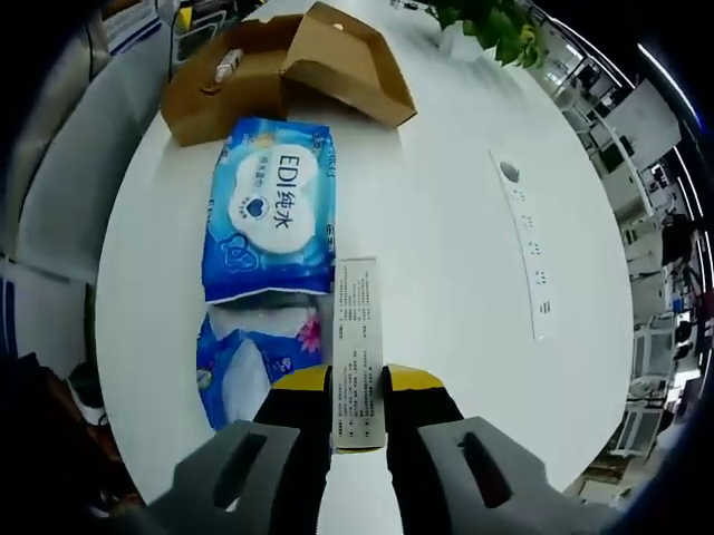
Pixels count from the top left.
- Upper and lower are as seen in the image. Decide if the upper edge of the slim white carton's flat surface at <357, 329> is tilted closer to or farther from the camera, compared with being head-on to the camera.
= Farther from the camera
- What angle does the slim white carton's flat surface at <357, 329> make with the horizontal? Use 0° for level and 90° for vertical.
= 23°
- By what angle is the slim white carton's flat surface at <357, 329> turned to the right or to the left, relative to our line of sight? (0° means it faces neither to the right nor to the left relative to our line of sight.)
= 0°
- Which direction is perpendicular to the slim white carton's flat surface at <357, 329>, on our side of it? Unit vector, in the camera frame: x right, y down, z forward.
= (-0.01, -0.58, -0.81)
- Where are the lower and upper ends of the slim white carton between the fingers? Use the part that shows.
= <359, 453> and <355, 258>
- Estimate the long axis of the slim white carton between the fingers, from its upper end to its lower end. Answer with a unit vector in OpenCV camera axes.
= (0.02, 0.82, -0.57)
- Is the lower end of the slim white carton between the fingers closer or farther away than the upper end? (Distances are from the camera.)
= Closer
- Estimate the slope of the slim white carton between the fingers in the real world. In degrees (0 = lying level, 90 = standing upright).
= 20°
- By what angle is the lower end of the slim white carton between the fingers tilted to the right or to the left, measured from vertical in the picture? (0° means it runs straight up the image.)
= To the right by 1°
